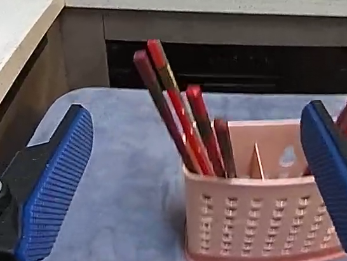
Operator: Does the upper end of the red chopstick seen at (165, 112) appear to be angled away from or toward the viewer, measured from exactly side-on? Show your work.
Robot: Ends: upper (137, 51); lower (194, 172)
Axis, lower to upper (right, down, forward): x=-0.32, y=-0.70, z=-0.64
Result: toward
